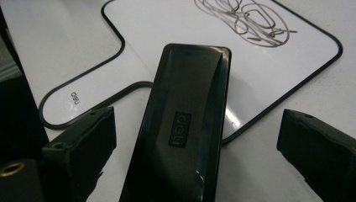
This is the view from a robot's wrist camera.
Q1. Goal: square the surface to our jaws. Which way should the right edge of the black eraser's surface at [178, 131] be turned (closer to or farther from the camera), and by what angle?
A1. turn it farther from the camera by 6°

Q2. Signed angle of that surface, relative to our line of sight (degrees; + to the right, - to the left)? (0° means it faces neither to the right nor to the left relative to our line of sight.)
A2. -5

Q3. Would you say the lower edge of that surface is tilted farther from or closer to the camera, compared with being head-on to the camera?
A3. closer

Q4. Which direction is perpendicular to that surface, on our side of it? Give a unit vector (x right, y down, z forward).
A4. [-0.09, -0.41, -0.91]

